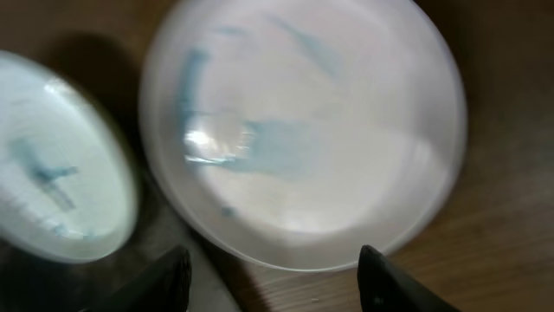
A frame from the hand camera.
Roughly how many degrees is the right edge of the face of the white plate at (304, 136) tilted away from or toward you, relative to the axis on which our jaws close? 16° toward
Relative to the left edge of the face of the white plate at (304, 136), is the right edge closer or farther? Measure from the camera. closer
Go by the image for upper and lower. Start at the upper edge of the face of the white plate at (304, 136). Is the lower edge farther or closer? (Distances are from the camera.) farther
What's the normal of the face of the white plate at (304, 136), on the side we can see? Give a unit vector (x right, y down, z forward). [-0.27, 0.27, -0.92]
